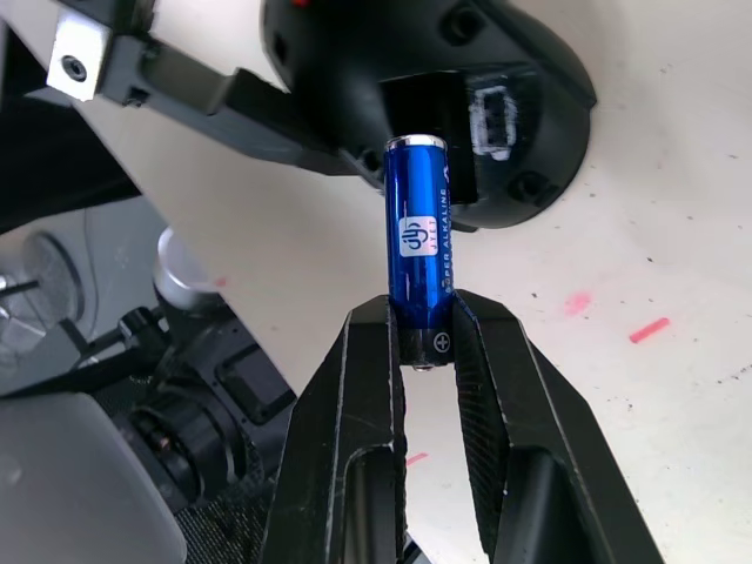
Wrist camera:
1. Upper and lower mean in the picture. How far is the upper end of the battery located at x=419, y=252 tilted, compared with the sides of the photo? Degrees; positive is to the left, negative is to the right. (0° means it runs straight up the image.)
4
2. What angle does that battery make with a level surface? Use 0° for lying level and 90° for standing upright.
25 degrees.
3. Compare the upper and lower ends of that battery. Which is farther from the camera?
The upper end.
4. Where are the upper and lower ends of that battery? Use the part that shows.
x=411, y=134 and x=426, y=368
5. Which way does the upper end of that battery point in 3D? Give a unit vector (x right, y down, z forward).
(-0.05, -0.98, 0.17)
